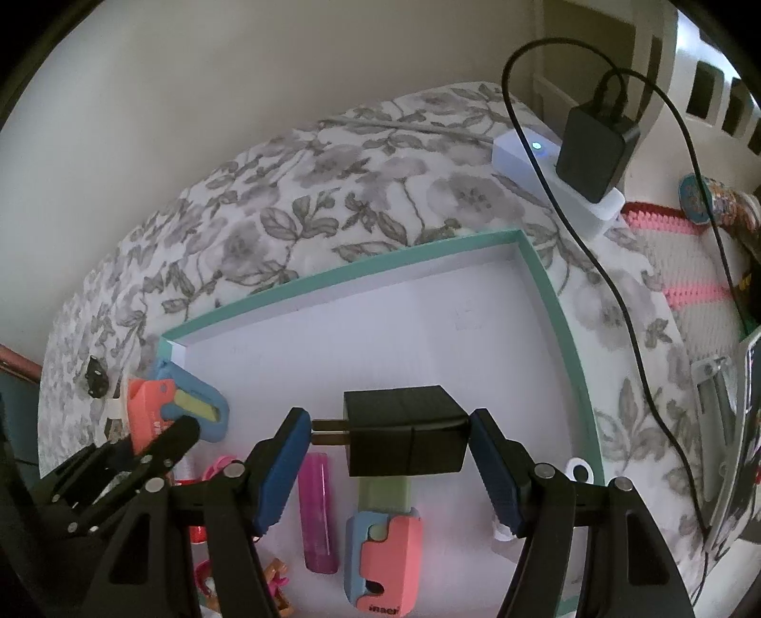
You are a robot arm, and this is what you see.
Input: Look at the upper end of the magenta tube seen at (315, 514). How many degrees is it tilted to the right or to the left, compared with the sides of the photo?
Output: 4° to the left
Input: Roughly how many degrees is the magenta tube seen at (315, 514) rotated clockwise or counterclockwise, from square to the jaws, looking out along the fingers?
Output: 3° counterclockwise
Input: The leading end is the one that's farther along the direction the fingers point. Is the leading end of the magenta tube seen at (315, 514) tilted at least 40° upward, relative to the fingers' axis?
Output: yes
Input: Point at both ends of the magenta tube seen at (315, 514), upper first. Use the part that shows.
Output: (312, 452) and (321, 574)
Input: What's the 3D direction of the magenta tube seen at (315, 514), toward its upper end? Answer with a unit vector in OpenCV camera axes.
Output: (-0.04, -0.91, 0.42)
